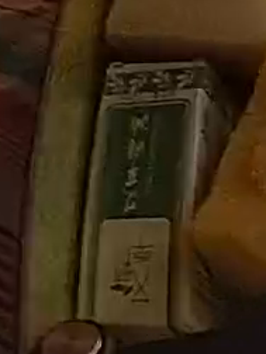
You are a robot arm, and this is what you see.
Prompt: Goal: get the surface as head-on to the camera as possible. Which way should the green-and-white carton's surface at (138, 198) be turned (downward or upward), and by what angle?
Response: turn it 26° down

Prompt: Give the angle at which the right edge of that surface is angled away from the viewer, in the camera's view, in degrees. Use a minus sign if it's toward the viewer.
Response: -31

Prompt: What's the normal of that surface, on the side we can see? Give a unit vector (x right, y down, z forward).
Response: x=-0.48, y=-0.41, z=-0.78

